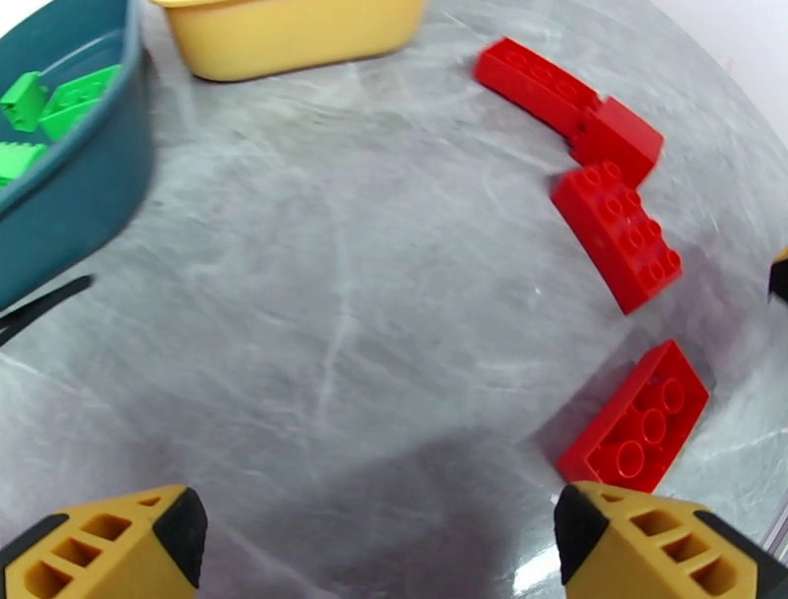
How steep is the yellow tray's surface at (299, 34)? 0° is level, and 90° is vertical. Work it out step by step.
Normal (right, down, forward): (0.30, 0.93, -0.19)
Up: (0.11, -0.39, -0.92)
Result: 81 degrees.

